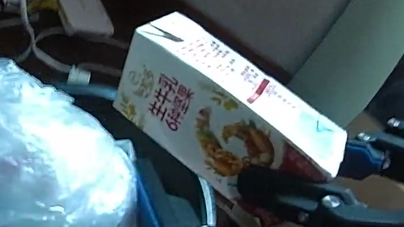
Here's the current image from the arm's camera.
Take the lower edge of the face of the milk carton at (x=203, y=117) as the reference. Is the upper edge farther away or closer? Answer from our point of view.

Closer

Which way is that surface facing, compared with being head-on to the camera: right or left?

Left

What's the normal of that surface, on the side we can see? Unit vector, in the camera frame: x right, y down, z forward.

(-0.46, 0.46, -0.76)

